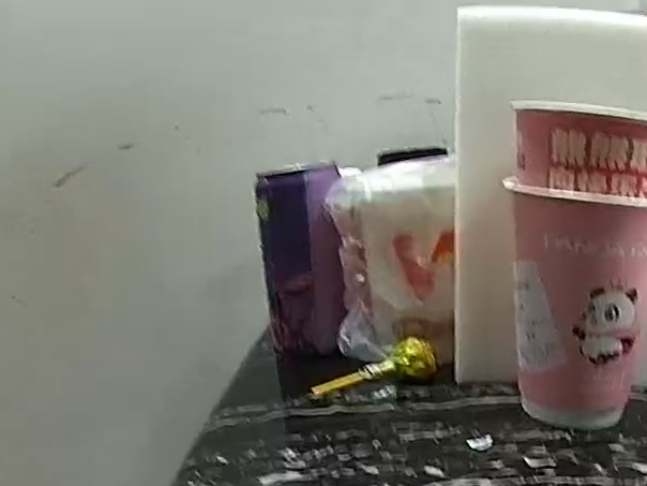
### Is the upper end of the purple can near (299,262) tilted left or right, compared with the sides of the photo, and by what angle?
7° left

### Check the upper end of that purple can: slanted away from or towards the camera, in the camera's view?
towards the camera

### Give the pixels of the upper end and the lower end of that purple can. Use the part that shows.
(289,168) and (311,357)

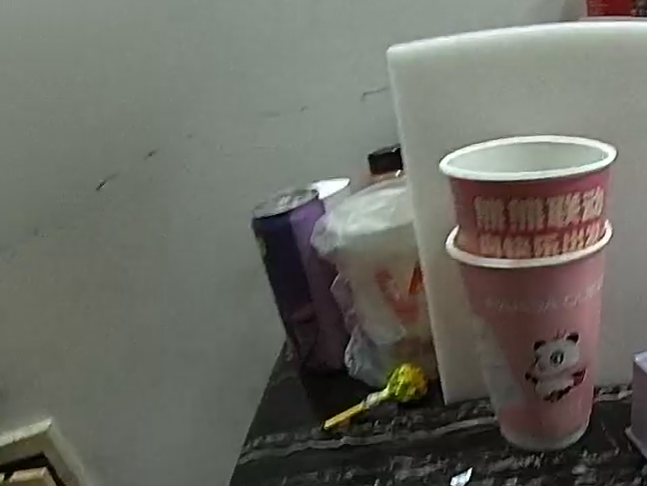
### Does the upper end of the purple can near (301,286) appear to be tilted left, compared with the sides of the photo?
yes

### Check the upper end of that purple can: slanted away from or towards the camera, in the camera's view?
towards the camera

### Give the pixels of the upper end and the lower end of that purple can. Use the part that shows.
(278,193) and (327,379)

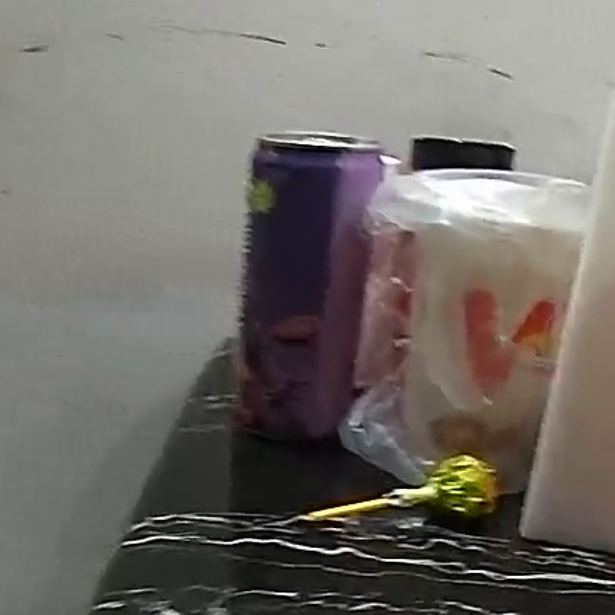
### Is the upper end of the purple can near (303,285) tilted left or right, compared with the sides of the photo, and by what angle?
4° right

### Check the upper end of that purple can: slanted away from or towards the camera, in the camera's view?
towards the camera

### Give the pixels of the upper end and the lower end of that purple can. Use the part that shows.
(317,134) and (293,439)

